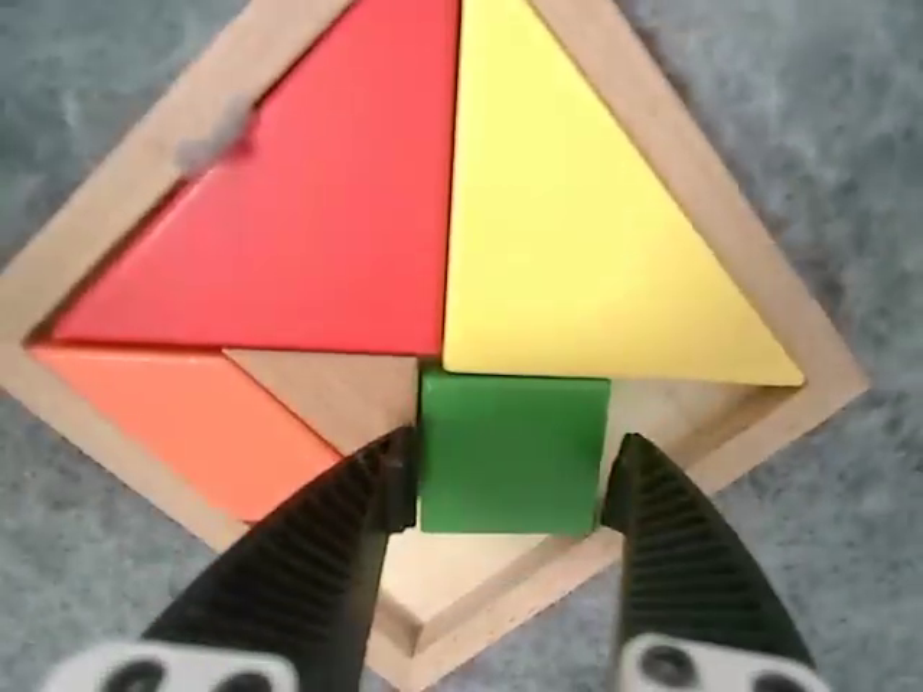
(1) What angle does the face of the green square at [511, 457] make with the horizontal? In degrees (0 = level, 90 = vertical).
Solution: 2°
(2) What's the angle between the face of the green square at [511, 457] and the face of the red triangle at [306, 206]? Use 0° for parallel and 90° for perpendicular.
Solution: 1°
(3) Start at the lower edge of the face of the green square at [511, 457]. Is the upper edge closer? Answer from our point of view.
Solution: Yes
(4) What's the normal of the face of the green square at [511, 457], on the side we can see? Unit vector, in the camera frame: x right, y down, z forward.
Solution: x=0.01, y=0.33, z=-0.94
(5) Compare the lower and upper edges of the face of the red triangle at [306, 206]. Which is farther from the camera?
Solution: The lower edge
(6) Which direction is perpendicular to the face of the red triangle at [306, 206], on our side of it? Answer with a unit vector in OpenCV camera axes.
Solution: x=0.00, y=0.34, z=-0.94
